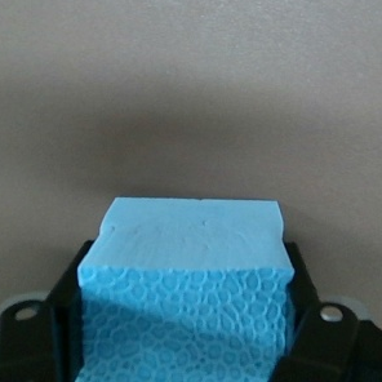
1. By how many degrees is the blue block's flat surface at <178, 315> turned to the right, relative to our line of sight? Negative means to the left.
-2
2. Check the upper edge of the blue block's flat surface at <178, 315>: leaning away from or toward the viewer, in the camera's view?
Toward
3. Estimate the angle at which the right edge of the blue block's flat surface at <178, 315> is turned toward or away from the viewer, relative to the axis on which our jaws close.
3 degrees away
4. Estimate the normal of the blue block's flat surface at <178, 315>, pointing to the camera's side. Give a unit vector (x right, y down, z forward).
(-0.01, 0.30, -0.95)
